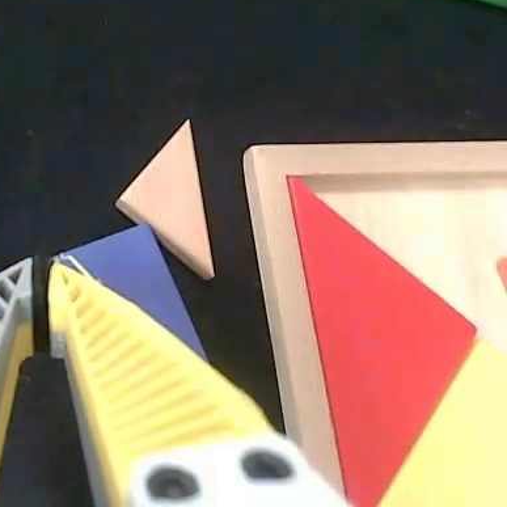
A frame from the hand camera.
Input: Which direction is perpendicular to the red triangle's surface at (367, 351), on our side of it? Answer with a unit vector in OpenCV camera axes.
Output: (0.43, -0.26, -0.87)
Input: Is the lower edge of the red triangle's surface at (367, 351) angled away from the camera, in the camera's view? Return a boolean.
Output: False
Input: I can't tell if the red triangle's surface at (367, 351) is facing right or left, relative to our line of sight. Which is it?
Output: Right
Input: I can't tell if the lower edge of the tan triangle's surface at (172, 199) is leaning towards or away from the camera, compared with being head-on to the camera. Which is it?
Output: Towards
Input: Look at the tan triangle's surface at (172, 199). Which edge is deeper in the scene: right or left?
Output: Right
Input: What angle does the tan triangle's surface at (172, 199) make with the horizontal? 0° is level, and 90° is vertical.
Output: 1 degree
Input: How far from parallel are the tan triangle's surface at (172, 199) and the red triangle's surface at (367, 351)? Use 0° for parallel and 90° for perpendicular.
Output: 3 degrees
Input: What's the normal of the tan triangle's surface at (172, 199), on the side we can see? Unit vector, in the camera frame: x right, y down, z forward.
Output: (0.40, -0.21, -0.89)
